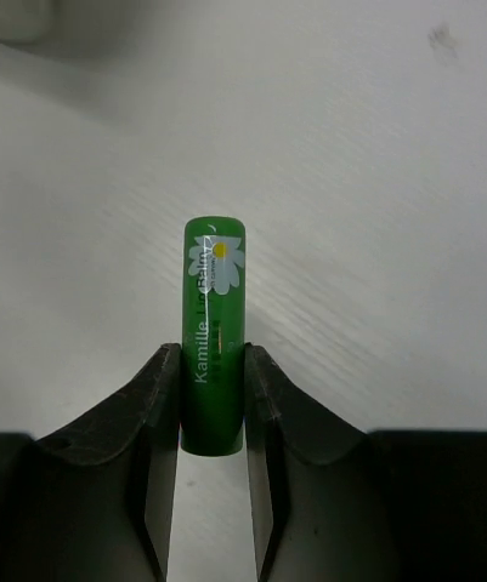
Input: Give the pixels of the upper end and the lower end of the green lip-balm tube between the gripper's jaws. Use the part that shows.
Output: (214, 216) and (210, 456)
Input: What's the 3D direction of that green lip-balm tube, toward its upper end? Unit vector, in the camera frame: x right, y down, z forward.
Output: [0.01, -1.00, 0.03]
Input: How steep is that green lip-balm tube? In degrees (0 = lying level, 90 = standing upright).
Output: 8 degrees.
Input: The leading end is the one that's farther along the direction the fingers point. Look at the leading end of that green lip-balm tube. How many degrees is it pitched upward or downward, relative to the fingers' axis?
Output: Upward by 39 degrees.
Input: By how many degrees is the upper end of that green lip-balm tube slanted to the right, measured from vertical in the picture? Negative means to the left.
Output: 1
